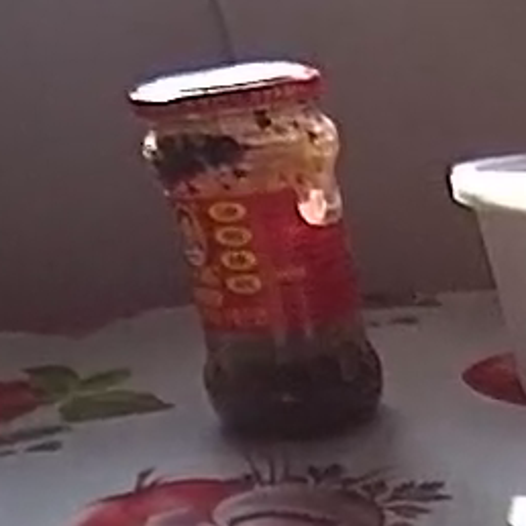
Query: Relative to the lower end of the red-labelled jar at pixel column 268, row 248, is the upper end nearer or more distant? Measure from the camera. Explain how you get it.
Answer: Ends: upper column 219, row 63; lower column 308, row 437
Axis, lower to upper (right, down, forward): [-0.17, -0.96, -0.21]
Result: Nearer
